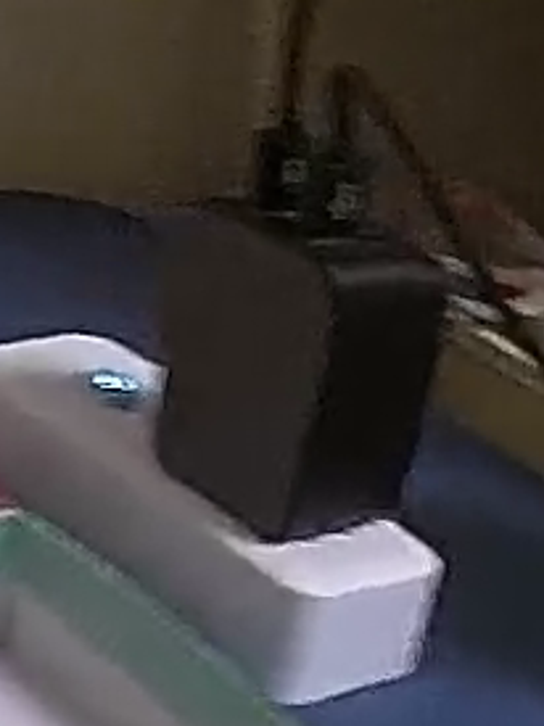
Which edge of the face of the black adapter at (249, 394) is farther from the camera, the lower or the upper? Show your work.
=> Normal (right, down, forward): (-0.65, 0.15, -0.74)
Result: Lower
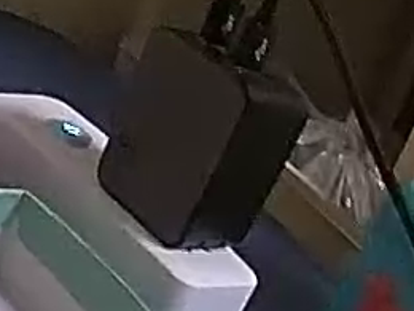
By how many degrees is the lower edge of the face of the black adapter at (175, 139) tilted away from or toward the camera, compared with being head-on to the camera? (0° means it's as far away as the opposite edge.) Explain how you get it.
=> Normal (right, down, forward): (-0.55, 0.00, -0.83)
Result: 0°
